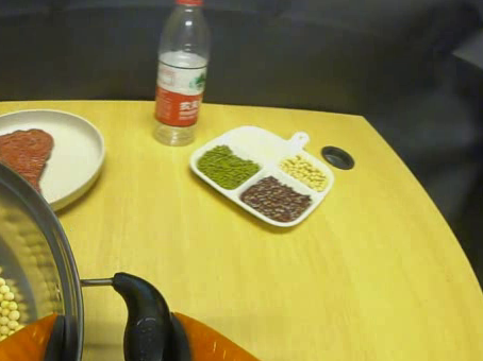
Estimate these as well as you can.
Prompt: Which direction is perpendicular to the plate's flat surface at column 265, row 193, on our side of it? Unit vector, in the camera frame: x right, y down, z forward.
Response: (0.20, -0.72, -0.67)

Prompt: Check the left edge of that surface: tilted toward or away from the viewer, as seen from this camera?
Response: toward

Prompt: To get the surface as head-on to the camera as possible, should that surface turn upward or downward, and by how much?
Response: turn it down by 45°

